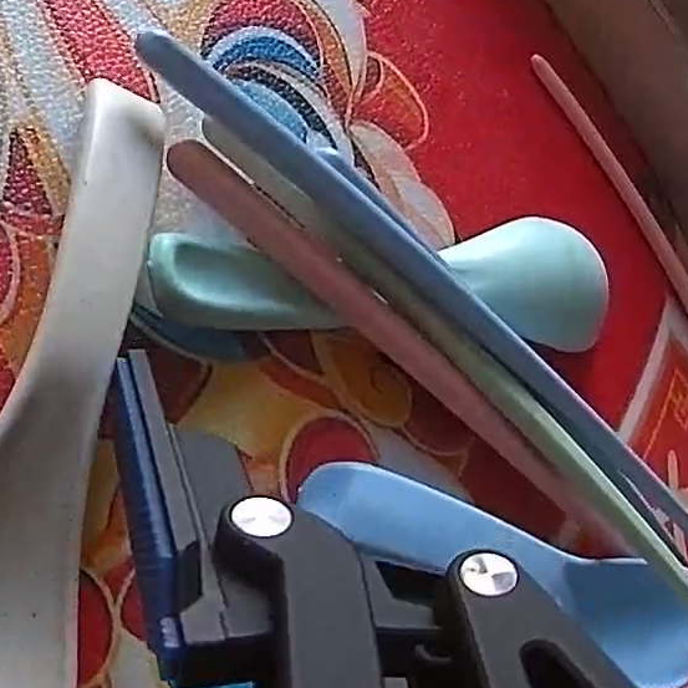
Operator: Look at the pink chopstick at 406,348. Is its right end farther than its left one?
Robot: Yes.
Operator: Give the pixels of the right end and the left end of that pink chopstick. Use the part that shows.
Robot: 624,556 and 171,146
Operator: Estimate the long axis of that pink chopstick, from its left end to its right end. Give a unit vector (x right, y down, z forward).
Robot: [0.70, 0.59, 0.39]
